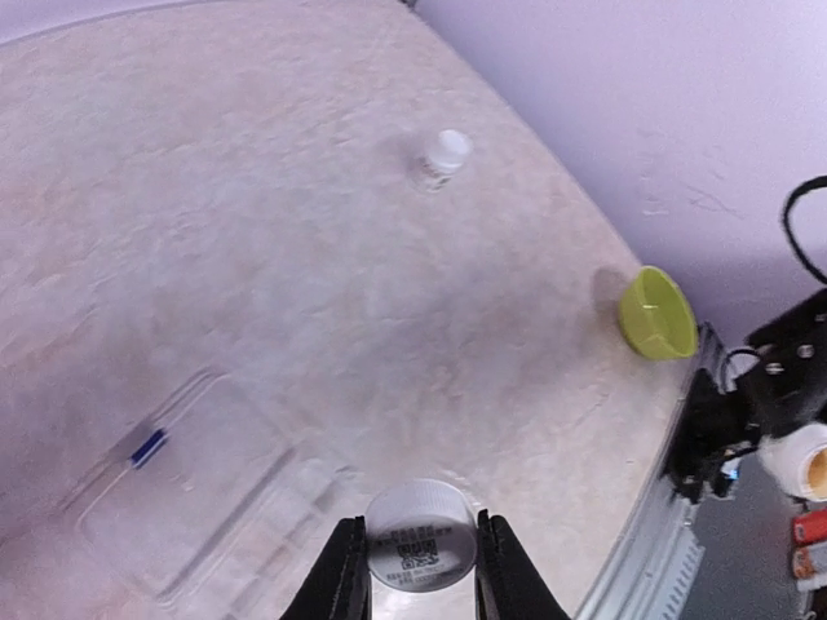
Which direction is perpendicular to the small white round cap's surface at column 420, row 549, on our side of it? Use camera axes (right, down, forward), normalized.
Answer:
(0.10, 0.09, -0.99)
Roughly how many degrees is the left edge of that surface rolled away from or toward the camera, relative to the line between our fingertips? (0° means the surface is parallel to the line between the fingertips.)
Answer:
6 deg toward
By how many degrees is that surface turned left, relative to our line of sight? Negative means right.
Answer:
-8
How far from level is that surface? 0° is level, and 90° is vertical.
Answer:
39 deg
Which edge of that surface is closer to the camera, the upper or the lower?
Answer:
upper
